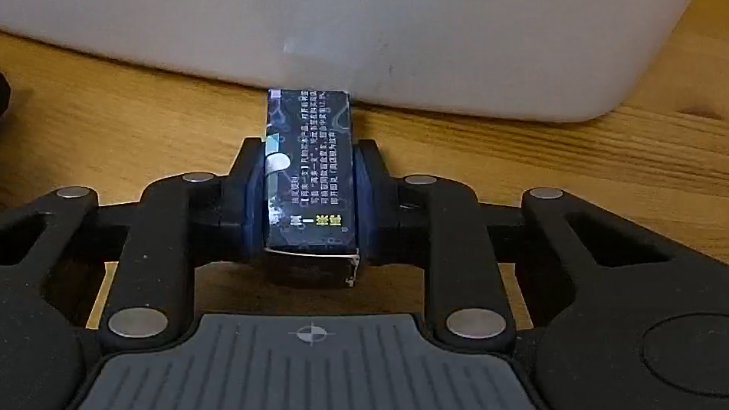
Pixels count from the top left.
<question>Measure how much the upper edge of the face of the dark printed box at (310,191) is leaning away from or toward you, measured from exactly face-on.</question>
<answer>28° away from me</answer>
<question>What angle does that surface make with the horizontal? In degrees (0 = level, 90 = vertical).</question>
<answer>2°</answer>
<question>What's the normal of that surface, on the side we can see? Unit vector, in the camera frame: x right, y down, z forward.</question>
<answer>(0.08, -0.45, -0.89)</answer>
